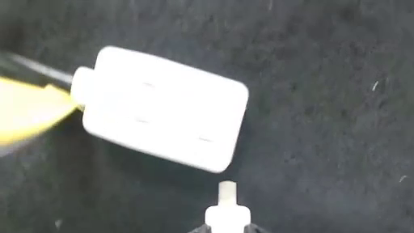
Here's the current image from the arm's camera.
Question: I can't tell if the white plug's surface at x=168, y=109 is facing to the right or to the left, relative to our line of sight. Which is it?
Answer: left

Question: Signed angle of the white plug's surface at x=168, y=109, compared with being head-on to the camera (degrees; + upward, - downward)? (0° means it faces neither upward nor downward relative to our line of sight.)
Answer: -1

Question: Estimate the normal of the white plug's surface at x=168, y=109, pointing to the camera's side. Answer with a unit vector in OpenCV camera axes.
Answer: (-0.17, 0.03, -0.98)

